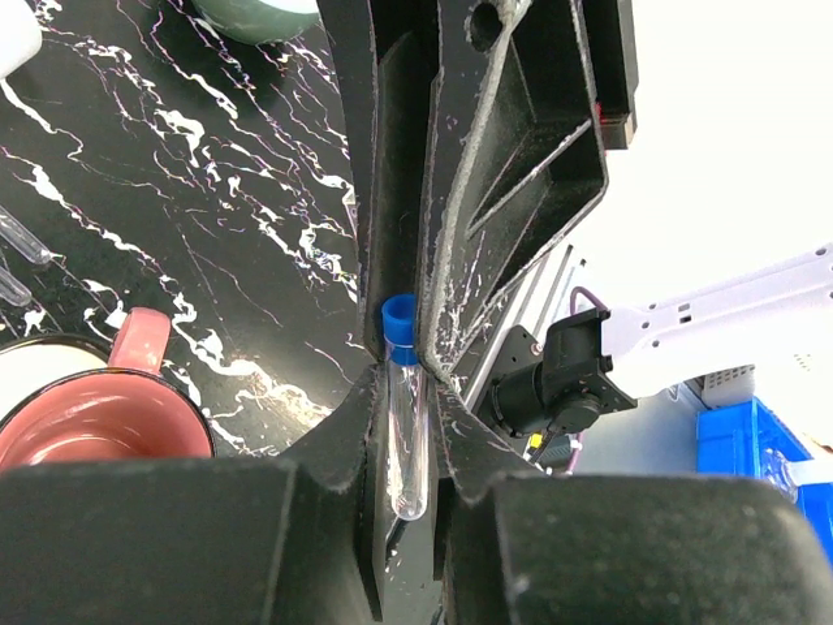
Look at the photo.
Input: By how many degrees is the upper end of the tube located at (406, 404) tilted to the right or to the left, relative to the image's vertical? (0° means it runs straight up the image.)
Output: left by 4°
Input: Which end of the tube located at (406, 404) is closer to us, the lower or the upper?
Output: upper
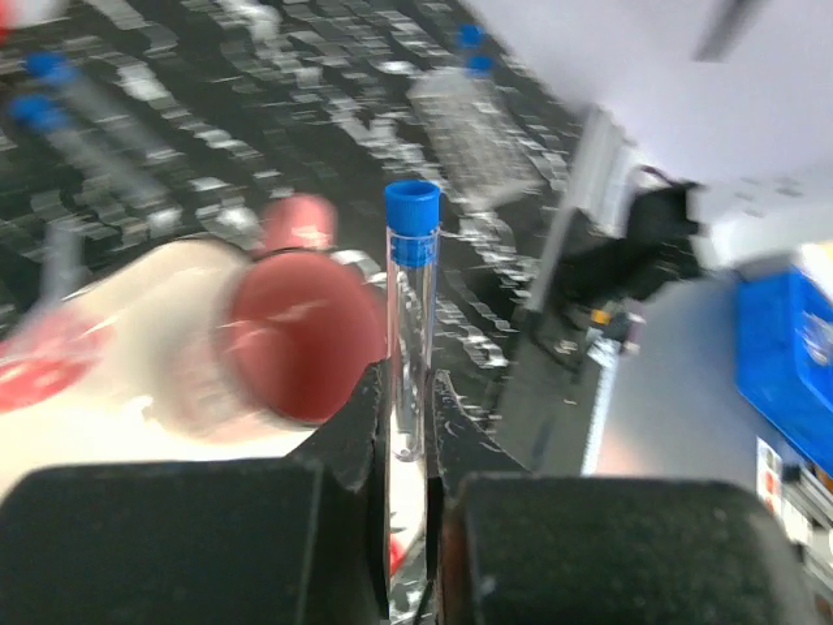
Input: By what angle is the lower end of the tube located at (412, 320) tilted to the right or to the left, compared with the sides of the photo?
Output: left by 1°
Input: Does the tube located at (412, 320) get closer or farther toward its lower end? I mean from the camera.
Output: farther
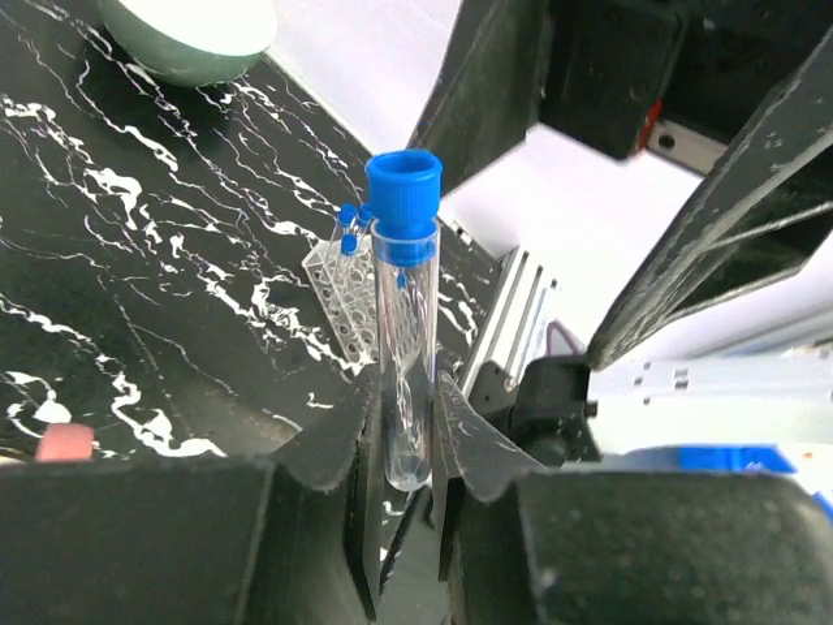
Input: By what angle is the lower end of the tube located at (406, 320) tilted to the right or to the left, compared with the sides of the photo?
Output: right by 1°
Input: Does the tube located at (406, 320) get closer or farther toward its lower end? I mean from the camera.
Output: farther
